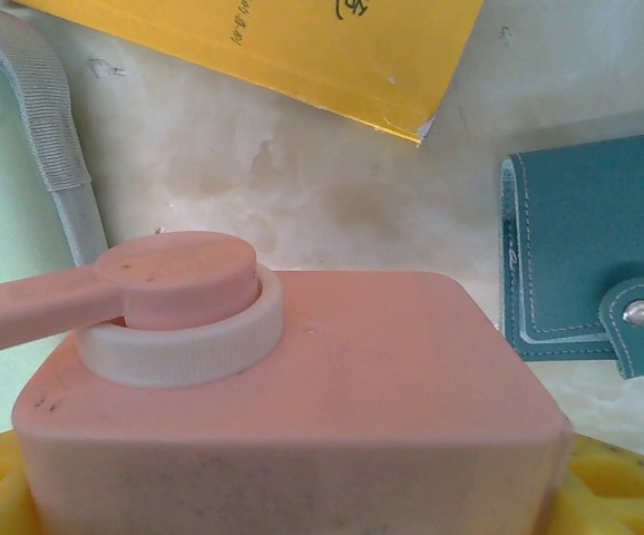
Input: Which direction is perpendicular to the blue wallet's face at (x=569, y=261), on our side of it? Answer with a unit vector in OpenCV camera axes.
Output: [-0.14, 0.28, -0.95]
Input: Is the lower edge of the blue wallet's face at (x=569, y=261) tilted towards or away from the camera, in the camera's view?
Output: away from the camera
